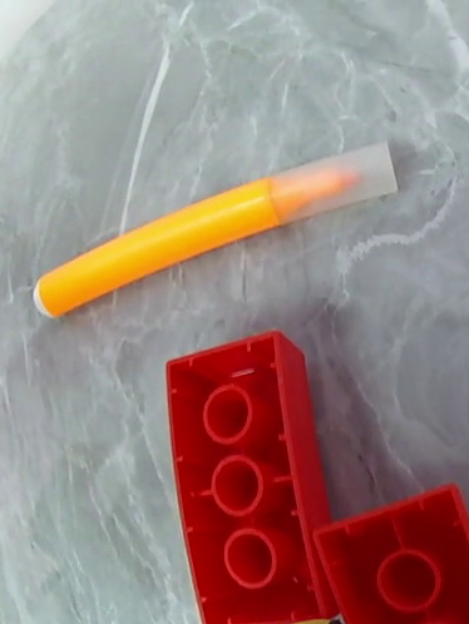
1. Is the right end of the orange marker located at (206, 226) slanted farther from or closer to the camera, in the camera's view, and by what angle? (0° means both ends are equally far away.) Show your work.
Ends: right (392, 167); left (36, 306)
Axis, left to right (right, down, forward): [0.90, -0.27, -0.35]
Result: Closer by 24°.
